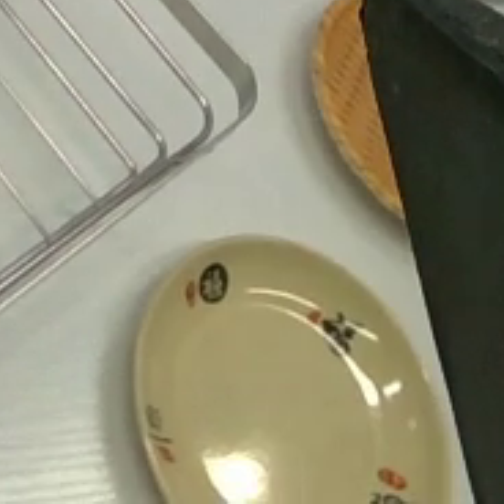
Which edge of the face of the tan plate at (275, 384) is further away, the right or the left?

Right.

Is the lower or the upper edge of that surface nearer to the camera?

Lower.

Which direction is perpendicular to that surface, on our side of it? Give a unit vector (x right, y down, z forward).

x=0.48, y=-0.40, z=-0.78

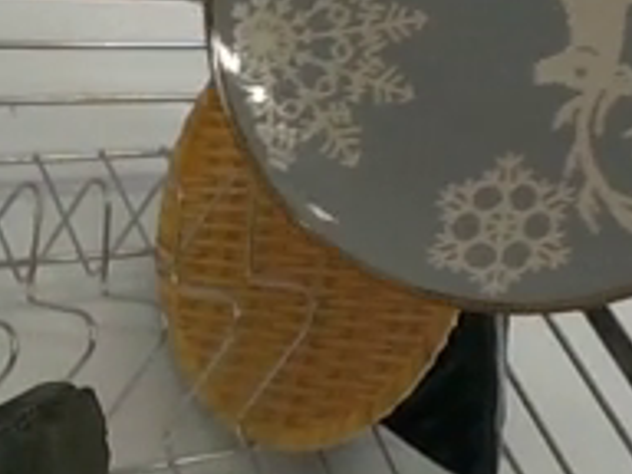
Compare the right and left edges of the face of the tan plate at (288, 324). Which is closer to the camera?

Right.

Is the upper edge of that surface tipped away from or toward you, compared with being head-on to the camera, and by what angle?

Away by 7 deg.

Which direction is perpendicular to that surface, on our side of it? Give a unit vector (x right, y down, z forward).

x=-0.72, y=-0.13, z=-0.68

